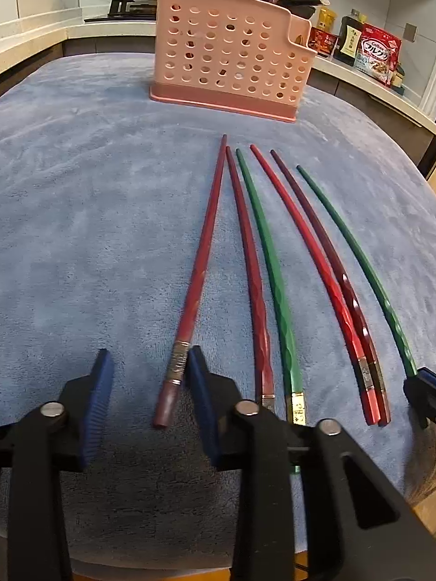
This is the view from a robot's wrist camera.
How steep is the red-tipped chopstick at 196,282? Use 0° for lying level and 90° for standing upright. 0 degrees
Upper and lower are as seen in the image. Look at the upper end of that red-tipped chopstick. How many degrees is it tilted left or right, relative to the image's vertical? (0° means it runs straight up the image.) Right by 13 degrees
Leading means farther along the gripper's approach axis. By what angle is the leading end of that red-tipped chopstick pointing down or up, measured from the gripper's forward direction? Up by 43 degrees
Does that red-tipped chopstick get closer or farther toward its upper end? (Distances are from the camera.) Farther
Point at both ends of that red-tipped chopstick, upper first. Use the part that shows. 224,134 and 159,428
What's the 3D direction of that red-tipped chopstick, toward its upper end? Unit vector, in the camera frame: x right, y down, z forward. (0.14, -0.83, 0.54)
